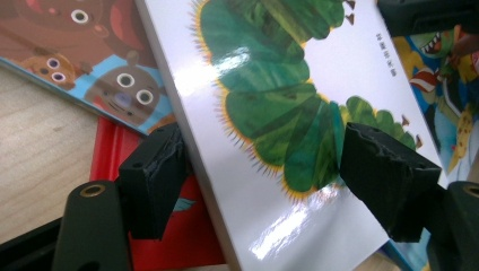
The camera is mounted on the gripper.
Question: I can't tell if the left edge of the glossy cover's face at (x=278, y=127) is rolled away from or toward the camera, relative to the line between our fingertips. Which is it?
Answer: Toward the camera.

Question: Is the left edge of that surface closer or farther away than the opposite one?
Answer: Closer.

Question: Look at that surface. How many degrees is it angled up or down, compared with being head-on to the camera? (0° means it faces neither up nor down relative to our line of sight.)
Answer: 13 degrees up.

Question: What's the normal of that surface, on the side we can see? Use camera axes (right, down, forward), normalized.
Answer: x=0.39, y=-0.16, z=-0.91

